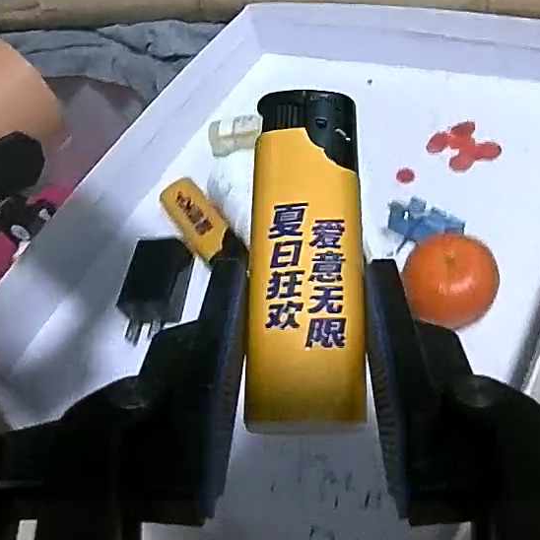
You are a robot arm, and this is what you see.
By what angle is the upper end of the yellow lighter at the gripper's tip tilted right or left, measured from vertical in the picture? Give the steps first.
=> Ends: upper <303, 90>; lower <305, 433>
Result: 0°
